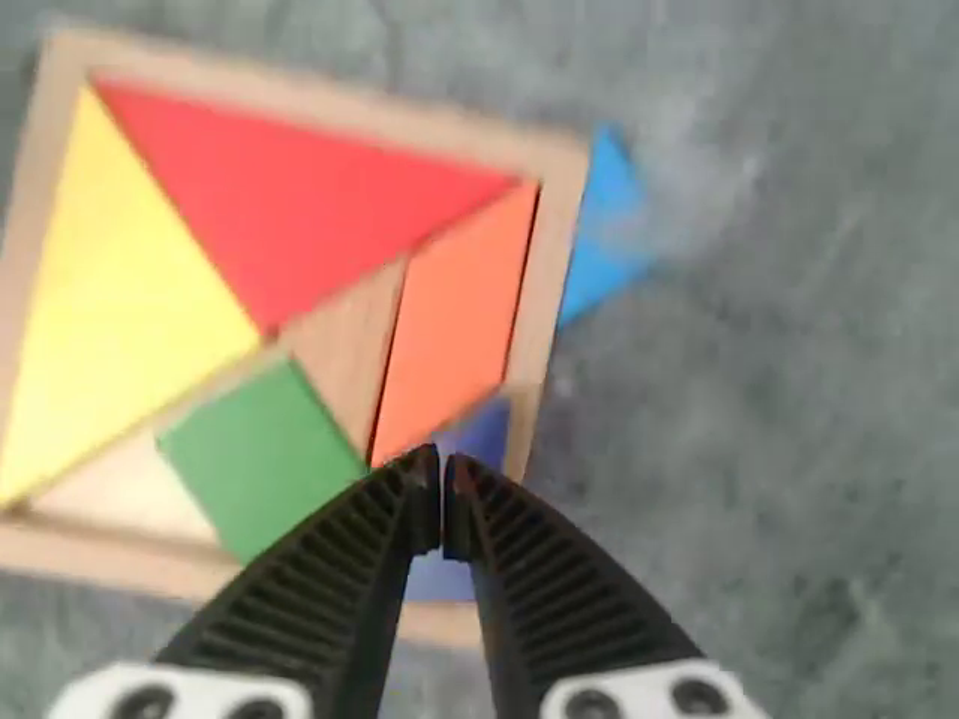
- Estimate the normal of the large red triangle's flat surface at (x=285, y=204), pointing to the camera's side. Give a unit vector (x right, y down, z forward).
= x=0.06, y=0.01, z=-1.00
